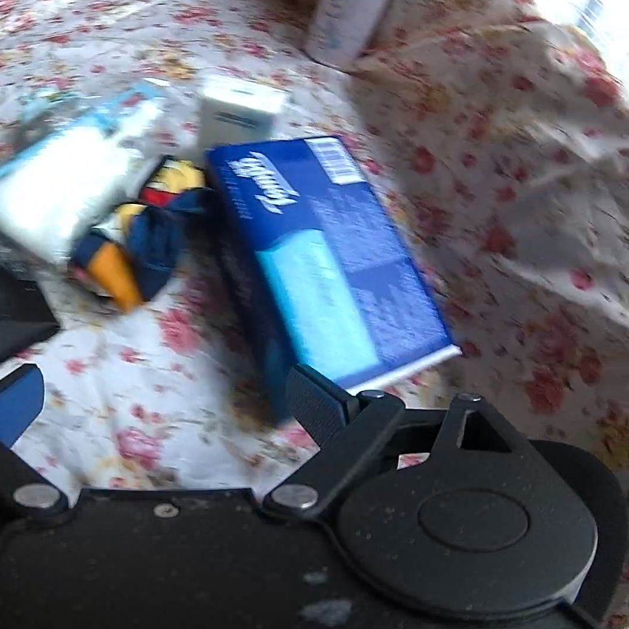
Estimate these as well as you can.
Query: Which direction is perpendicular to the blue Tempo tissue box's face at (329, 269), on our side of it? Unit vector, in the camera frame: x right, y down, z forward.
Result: [0.30, -0.40, -0.87]
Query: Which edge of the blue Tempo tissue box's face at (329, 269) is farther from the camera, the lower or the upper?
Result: the upper edge
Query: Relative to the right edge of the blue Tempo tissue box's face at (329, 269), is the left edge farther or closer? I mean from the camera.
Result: closer
